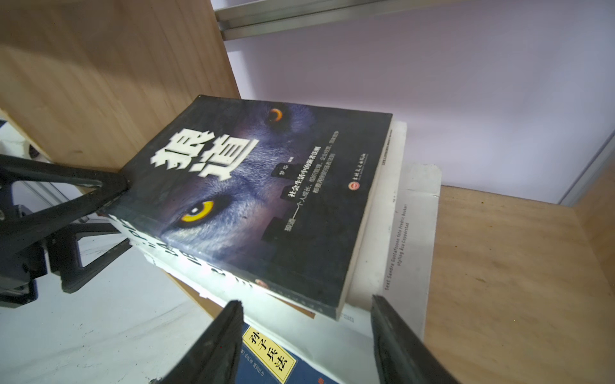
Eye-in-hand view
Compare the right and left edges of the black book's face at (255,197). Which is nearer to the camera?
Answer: The right edge
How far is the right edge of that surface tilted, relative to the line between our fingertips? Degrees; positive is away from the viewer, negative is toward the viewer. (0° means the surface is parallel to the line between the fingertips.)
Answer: -10
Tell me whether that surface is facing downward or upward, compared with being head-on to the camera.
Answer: Upward
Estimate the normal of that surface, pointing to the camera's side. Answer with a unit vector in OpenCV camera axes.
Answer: (-0.15, -0.60, -0.78)
